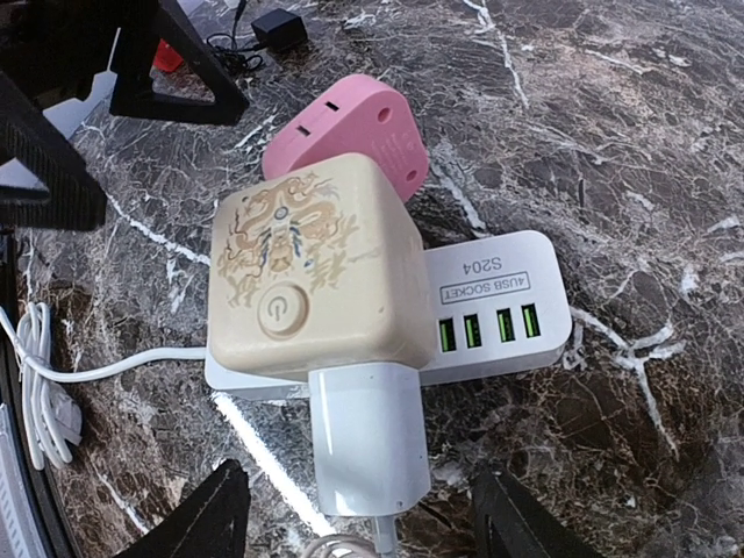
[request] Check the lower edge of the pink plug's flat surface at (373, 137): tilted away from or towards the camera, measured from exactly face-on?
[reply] away from the camera
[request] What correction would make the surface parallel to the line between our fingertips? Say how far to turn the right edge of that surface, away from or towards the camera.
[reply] turn it towards the camera by 38 degrees
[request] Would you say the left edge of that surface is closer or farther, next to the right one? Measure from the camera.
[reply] closer
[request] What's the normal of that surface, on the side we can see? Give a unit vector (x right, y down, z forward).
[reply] [0.63, 0.64, -0.45]
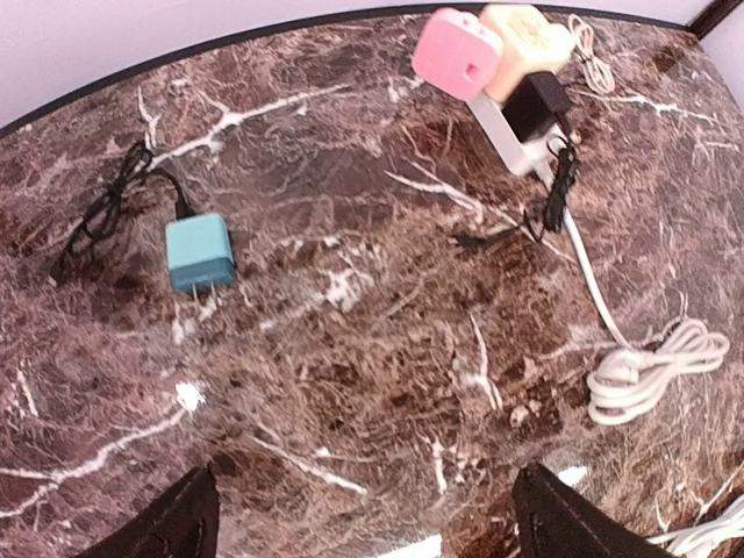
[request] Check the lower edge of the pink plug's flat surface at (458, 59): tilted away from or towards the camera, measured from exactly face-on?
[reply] away from the camera
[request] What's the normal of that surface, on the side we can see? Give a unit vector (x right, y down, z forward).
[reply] [-0.44, 0.85, -0.30]
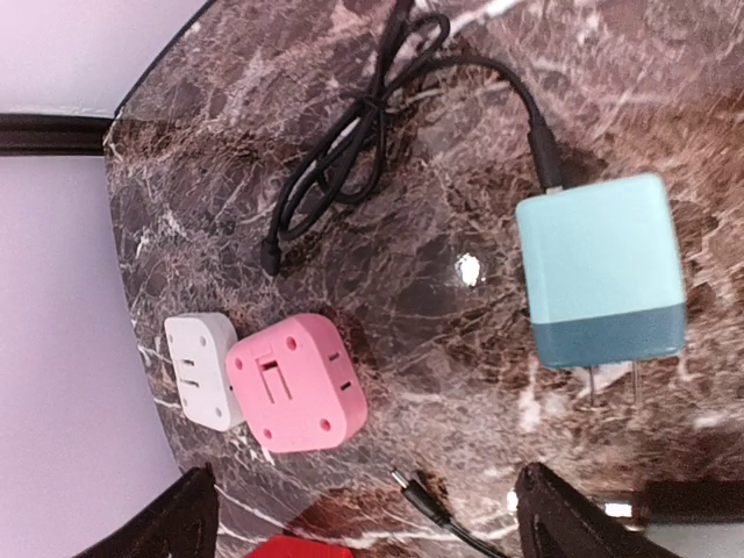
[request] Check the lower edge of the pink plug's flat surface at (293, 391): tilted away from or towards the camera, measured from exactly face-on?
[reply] away from the camera
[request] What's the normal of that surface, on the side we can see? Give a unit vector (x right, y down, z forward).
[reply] [-0.52, 0.14, -0.85]
